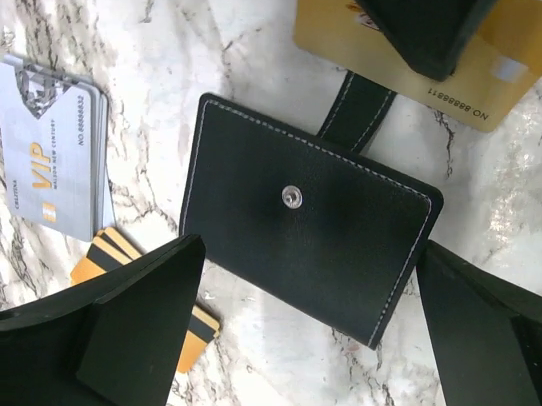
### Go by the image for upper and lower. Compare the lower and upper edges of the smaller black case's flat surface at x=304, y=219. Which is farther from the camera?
Lower.

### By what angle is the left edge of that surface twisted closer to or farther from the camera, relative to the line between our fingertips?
Farther by 19°.

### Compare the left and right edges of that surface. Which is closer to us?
Right.

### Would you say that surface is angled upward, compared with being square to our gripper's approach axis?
Yes.

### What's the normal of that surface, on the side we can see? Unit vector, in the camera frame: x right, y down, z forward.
(-0.44, 0.31, -0.84)

